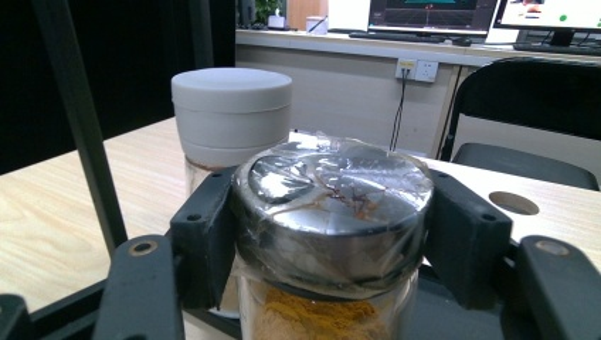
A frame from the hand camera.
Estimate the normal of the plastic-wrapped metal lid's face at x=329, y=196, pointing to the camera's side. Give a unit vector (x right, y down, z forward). (-0.01, -0.87, -0.49)
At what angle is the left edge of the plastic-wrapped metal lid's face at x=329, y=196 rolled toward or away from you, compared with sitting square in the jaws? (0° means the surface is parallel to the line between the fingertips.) Away by 1°
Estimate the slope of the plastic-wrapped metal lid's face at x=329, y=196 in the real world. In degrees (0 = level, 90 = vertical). 4°
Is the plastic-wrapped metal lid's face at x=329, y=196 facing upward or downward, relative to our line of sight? Up
